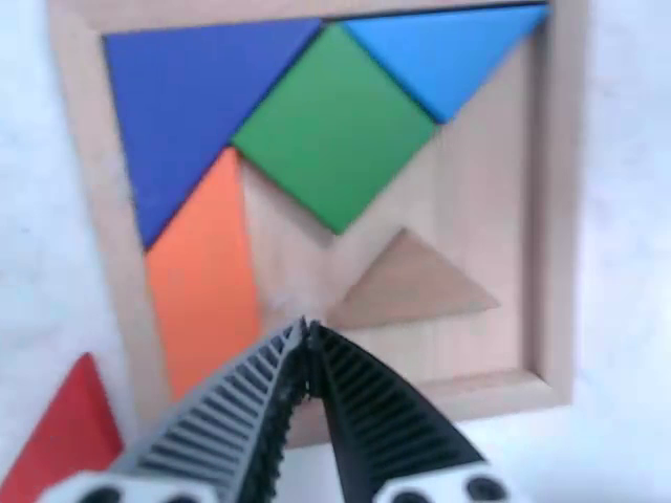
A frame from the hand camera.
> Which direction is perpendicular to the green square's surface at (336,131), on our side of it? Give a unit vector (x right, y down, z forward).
x=0.08, y=0.21, z=-0.97
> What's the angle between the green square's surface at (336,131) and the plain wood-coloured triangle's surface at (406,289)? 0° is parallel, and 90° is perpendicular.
1 degree
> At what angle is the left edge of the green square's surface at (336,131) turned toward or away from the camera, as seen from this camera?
4 degrees toward the camera
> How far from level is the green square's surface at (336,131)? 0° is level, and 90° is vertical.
0 degrees
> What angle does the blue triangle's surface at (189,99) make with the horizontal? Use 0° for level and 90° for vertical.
4 degrees
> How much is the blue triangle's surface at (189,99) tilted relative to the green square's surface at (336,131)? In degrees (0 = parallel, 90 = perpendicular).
4 degrees
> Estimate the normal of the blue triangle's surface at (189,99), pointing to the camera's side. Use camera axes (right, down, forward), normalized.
x=0.01, y=0.19, z=-0.98
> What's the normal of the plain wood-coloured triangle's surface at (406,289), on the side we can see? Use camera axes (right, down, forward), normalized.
x=0.08, y=0.23, z=-0.97
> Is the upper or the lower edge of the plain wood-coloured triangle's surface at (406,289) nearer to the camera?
The upper edge
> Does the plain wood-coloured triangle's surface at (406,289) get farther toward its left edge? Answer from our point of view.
No
